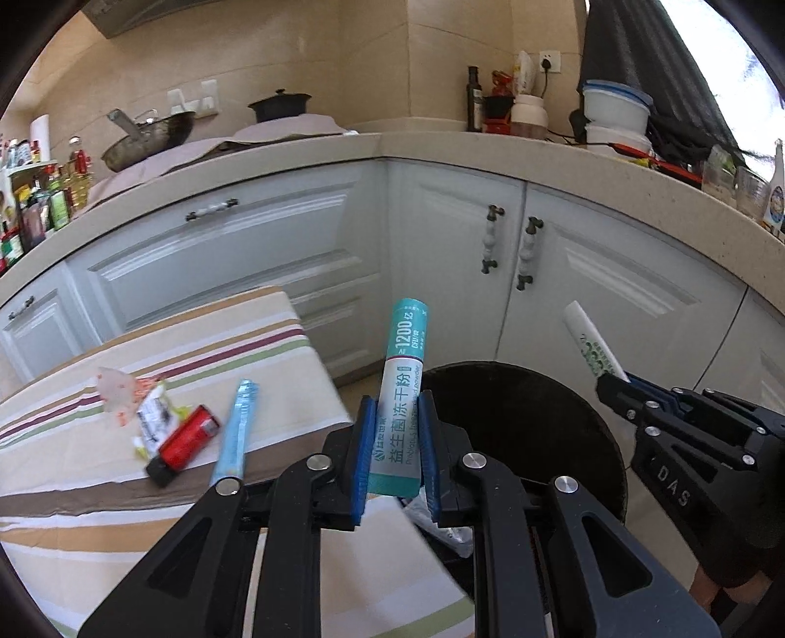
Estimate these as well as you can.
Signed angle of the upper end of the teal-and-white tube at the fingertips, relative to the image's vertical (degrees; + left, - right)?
-6
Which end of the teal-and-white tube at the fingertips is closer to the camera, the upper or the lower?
lower
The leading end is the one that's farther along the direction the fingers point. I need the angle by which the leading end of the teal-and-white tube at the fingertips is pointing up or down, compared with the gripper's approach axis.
up by 45°
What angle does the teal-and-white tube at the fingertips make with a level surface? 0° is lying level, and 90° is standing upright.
23°
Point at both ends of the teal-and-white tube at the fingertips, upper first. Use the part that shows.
x=411, y=298 and x=390, y=496
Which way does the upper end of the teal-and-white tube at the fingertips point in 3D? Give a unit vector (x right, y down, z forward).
(0.12, -0.84, 0.53)
